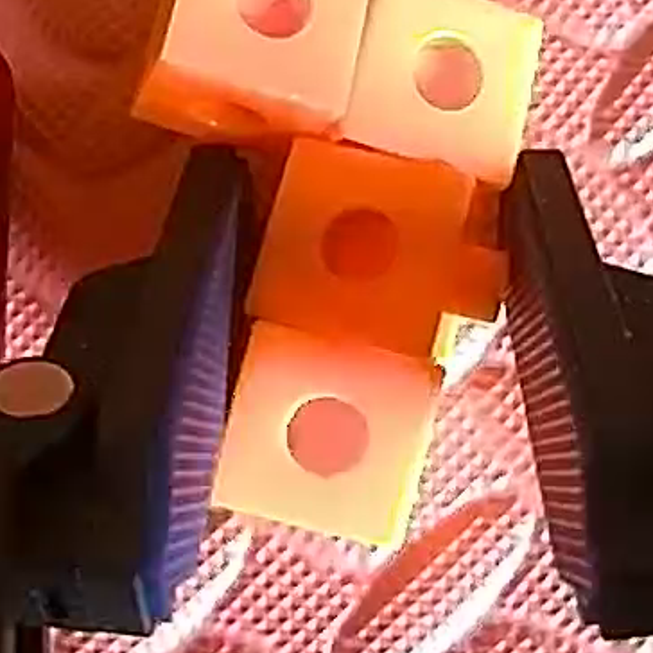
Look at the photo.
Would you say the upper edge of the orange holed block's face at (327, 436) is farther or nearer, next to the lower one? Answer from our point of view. Nearer
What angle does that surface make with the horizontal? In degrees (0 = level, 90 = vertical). 10 degrees
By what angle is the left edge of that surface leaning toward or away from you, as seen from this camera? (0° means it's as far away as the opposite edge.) 0 degrees
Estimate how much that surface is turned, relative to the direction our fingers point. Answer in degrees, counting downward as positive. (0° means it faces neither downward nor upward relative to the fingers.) -32
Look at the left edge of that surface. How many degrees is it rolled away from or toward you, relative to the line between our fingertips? 2 degrees toward
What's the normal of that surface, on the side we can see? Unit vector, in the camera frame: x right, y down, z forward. (0.00, 0.10, -1.00)
